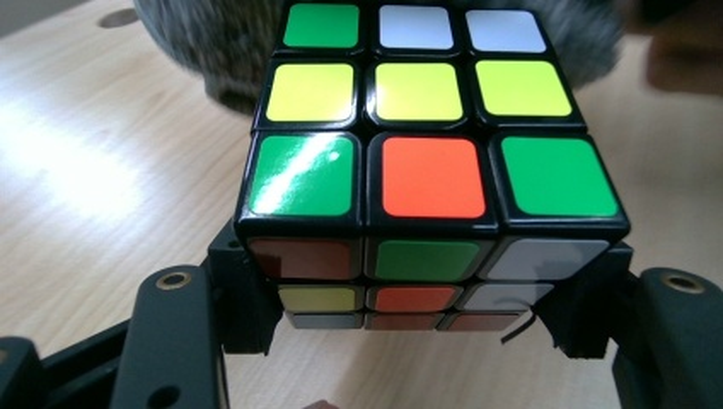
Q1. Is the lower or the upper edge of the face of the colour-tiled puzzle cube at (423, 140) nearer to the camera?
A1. the lower edge

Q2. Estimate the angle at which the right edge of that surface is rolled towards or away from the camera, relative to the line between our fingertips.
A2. away from the camera by 1 degree

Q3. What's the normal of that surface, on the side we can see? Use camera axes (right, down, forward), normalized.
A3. [0.01, -0.45, -0.89]

